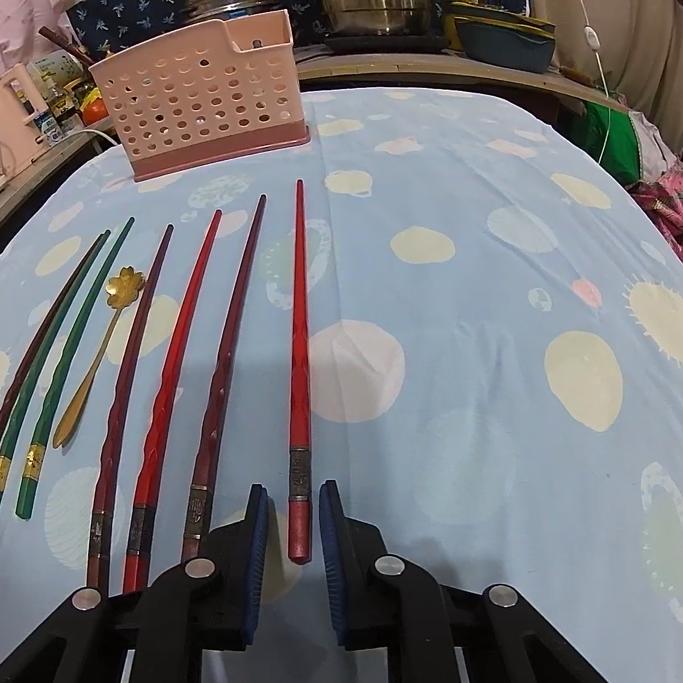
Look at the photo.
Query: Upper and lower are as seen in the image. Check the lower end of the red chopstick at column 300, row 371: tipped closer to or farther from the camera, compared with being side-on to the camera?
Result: closer
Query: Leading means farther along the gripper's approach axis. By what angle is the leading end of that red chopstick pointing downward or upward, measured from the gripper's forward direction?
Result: up by 46 deg
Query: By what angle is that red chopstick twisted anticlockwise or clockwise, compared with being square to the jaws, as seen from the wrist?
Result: clockwise by 1 deg
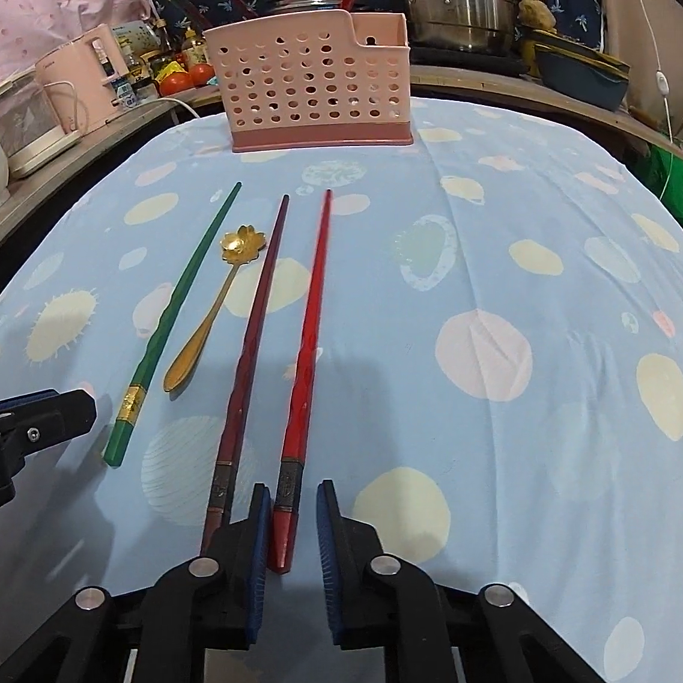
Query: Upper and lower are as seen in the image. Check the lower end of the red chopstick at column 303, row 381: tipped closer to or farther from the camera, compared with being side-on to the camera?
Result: closer
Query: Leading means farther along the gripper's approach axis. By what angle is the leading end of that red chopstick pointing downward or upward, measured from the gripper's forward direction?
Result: up by 44 deg
